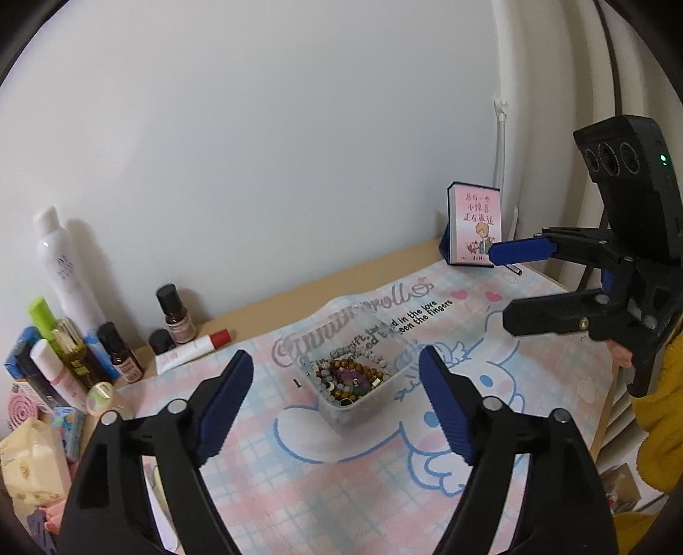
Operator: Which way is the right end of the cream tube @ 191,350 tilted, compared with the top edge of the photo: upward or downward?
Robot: Upward
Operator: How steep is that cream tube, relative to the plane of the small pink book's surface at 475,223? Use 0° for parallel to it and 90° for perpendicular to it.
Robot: 30°
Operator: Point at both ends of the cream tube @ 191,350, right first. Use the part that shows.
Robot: 229,334 and 154,366
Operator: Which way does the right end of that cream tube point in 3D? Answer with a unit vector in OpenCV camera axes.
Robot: x=0.84, y=-0.34, z=0.41
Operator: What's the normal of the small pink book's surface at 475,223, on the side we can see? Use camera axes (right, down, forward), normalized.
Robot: x=-0.07, y=0.07, z=-0.99
